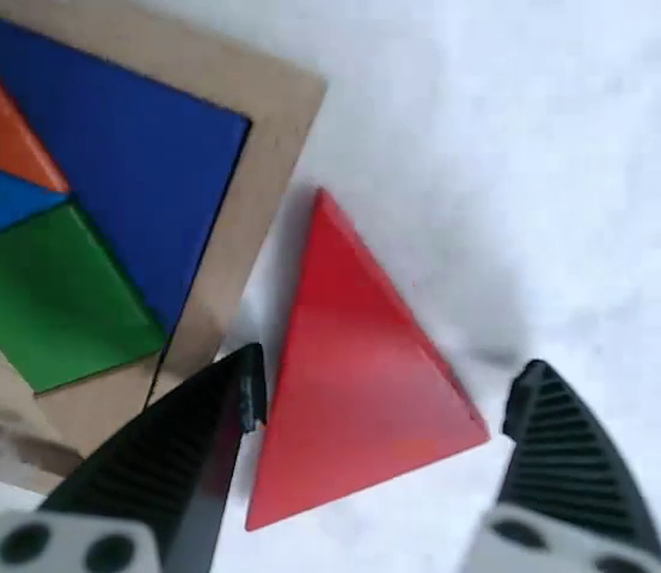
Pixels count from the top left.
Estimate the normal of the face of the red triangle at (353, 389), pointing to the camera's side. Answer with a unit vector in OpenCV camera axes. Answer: x=-0.01, y=0.47, z=-0.88
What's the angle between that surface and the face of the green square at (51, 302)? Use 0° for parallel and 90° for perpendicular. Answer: 1 deg
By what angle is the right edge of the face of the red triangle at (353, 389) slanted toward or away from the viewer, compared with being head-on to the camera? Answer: away by 2 deg
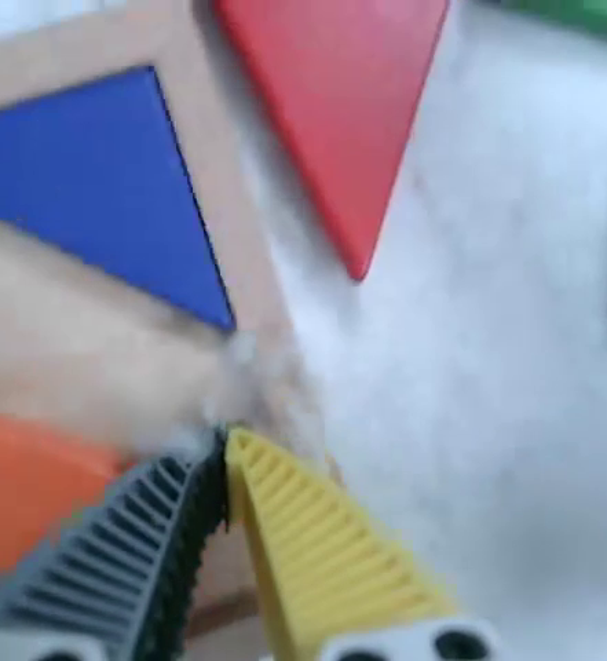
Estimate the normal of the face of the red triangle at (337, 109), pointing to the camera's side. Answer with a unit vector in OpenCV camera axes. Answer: x=0.18, y=0.09, z=-0.98
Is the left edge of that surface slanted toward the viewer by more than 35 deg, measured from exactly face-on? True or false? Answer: false
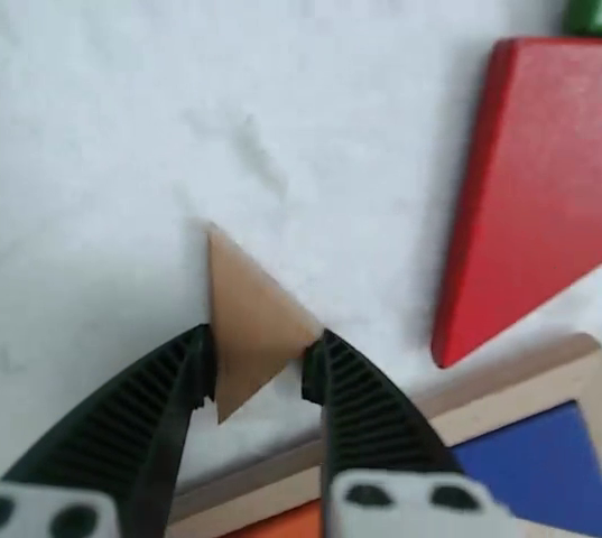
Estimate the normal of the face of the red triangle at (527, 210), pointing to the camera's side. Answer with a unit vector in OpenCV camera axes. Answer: x=0.06, y=0.37, z=-0.93
